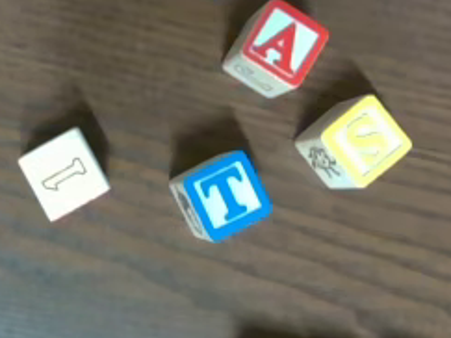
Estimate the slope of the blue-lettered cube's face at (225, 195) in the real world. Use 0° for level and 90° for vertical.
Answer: 1°
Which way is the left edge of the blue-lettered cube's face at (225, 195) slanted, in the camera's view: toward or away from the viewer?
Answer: toward
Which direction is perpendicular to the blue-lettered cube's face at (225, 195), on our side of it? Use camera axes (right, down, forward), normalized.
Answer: x=0.27, y=-0.04, z=-0.96
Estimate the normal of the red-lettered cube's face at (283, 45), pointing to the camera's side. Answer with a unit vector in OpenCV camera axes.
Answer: x=0.25, y=-0.04, z=-0.97
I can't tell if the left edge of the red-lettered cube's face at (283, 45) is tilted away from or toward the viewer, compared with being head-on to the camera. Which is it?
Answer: toward
